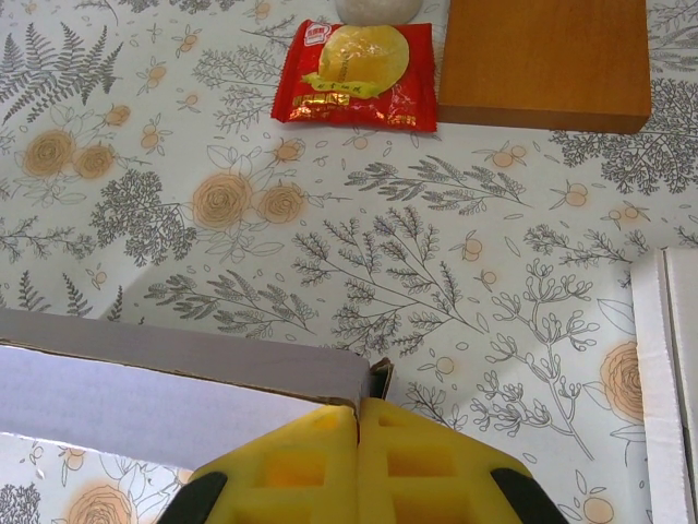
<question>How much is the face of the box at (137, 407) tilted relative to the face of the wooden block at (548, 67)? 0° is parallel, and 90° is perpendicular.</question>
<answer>29 degrees.</answer>
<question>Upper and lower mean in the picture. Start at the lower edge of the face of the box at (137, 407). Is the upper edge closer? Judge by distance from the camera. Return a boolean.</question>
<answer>True</answer>
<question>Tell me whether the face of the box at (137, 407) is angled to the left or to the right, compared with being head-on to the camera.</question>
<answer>To the left.</answer>
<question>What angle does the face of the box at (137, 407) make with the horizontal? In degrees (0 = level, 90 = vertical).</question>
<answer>29 degrees.</answer>
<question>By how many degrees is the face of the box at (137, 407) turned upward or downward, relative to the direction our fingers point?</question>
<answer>Upward by 15 degrees.</answer>
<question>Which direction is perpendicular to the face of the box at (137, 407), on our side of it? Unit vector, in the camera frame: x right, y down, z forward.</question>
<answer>(-0.18, 0.18, -0.97)</answer>
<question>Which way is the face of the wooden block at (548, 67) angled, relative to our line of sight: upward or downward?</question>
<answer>Upward.</answer>
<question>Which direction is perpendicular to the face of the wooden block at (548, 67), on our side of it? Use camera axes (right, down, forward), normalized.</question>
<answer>(-0.14, -0.31, -0.94)</answer>
